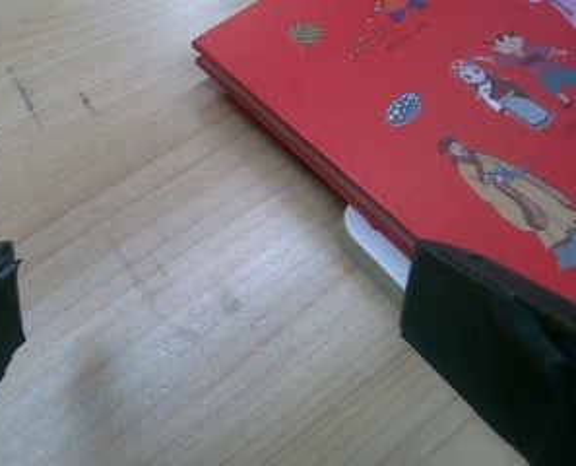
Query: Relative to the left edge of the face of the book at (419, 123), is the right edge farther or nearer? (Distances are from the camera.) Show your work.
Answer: Normal (right, down, forward): [0.16, -0.42, -0.89]
Result: farther
